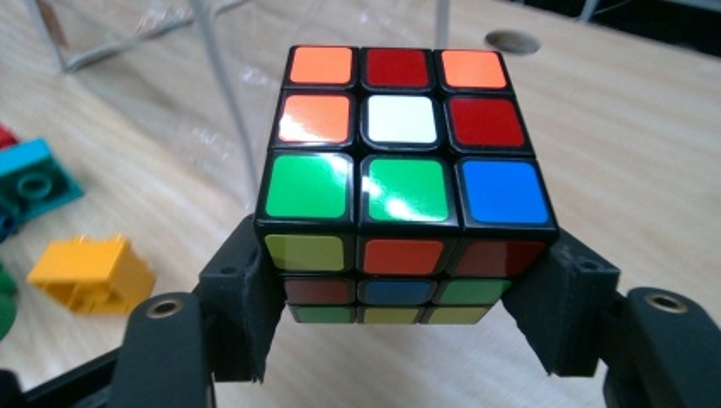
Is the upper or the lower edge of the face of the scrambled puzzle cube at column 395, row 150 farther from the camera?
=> Upper.
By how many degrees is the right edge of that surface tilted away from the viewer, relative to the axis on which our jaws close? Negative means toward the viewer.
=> 0
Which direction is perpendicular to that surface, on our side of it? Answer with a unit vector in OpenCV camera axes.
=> [0.01, -0.50, -0.87]
